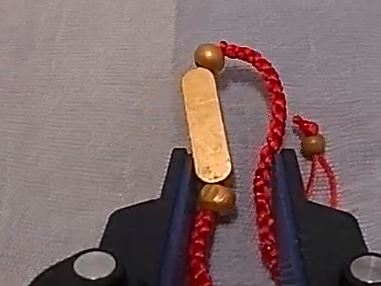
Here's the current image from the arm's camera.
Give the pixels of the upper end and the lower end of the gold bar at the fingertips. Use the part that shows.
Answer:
(195, 66) and (217, 183)
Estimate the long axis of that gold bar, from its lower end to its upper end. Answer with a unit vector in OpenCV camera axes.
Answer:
(-0.15, -0.90, 0.42)
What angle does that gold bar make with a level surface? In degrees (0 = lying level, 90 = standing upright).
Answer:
0°
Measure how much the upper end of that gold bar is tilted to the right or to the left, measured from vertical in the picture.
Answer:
11° left
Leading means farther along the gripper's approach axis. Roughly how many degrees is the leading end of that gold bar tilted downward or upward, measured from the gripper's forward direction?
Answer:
39° up
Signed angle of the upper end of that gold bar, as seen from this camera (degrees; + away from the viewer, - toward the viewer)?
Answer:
27
